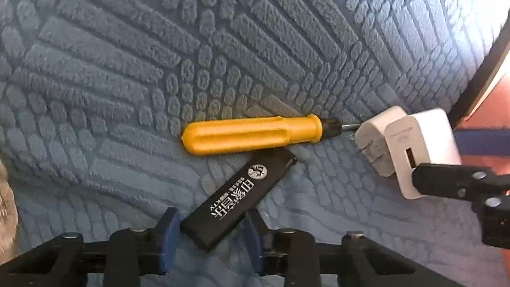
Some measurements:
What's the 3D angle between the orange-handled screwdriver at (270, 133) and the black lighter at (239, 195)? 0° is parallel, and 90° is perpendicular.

31°

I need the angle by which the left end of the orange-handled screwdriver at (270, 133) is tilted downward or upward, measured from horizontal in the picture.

downward by 6°

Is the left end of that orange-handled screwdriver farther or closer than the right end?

closer

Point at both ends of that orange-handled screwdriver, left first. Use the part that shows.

(181, 142) and (358, 124)

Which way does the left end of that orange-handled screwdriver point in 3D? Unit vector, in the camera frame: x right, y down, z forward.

x=-0.88, y=0.10, z=-0.46

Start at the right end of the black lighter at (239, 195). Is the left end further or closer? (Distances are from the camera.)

closer

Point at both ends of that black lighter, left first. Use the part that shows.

(191, 242) and (286, 147)

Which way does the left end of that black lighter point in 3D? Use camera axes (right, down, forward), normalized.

x=-0.60, y=0.56, z=-0.57

